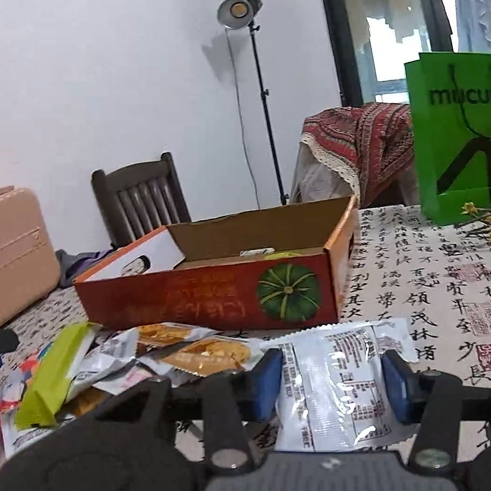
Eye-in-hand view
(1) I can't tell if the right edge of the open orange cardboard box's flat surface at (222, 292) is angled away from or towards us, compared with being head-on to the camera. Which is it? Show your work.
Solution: Normal (right, down, forward): [-0.36, 0.38, -0.85]
Result: Towards.
